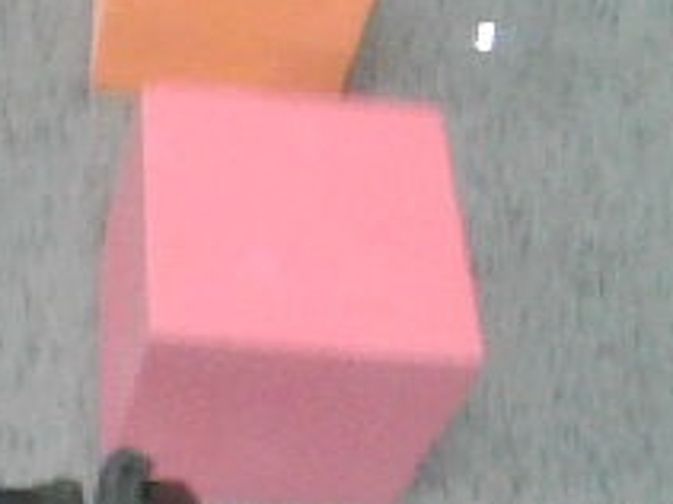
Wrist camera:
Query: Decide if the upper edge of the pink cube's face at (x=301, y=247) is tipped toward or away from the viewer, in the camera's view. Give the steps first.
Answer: Normal (right, down, forward): x=0.24, y=-0.60, z=-0.77
Result: Away.
